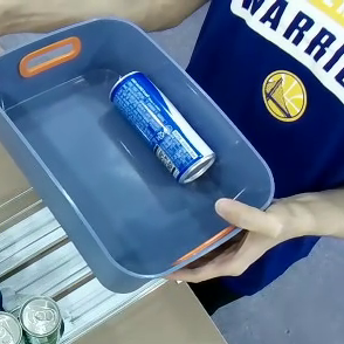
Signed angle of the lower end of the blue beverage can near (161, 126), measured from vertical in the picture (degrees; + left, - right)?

-39

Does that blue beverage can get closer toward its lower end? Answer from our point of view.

yes

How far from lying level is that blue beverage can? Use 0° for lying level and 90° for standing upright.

5°

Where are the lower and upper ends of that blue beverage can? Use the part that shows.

(200, 175) and (120, 78)

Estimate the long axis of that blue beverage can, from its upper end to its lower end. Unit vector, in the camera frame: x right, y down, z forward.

x=0.58, y=0.78, z=-0.23

